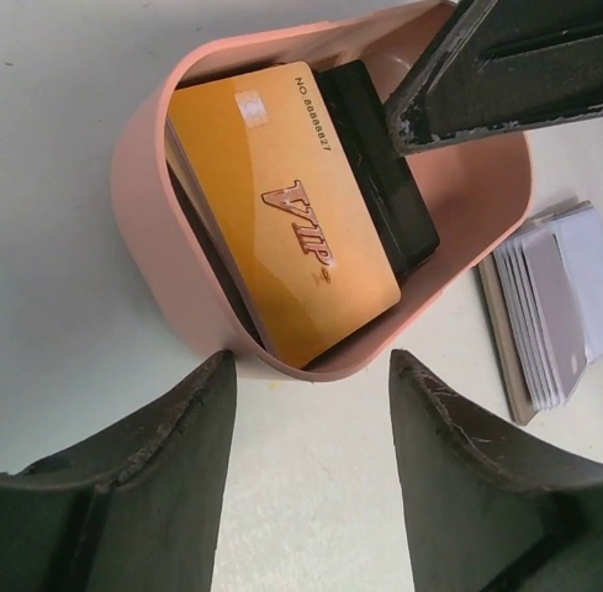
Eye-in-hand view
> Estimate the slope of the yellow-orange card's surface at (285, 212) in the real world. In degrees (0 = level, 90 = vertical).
6°
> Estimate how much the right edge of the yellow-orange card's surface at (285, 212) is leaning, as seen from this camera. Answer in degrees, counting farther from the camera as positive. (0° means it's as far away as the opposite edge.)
32
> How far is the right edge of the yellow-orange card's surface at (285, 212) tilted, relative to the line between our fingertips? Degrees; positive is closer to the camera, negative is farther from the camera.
-34
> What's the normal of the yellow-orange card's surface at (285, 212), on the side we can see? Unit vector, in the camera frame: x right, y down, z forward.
x=0.54, y=-0.10, z=-0.84
